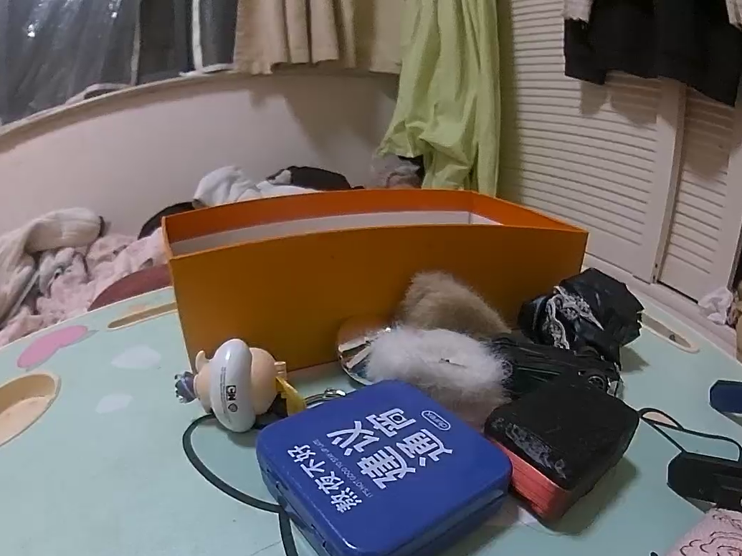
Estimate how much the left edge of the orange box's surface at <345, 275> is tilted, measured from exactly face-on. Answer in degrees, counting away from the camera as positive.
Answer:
-23
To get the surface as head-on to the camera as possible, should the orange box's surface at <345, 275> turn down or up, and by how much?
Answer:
Turn it 17 degrees up.
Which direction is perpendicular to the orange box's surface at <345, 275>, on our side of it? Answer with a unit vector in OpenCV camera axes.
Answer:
[0.42, 0.29, -0.86]
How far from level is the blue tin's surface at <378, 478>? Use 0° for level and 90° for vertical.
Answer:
4 degrees.
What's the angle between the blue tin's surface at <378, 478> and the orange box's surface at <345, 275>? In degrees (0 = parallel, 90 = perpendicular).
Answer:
86 degrees.
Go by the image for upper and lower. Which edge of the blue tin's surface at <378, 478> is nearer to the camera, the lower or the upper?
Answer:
Lower.
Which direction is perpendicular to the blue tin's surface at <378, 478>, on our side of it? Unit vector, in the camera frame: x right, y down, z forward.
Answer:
[0.03, -0.93, -0.38]
